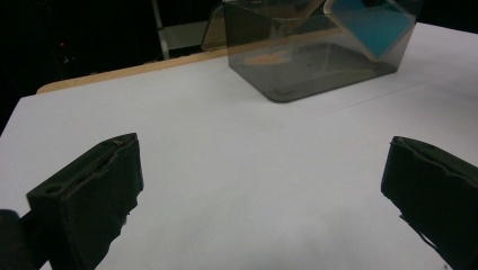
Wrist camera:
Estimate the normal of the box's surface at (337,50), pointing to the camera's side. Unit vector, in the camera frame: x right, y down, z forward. [0.41, 0.55, -0.73]
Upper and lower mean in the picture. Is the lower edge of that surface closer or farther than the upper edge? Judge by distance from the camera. farther
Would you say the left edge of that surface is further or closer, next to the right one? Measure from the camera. closer
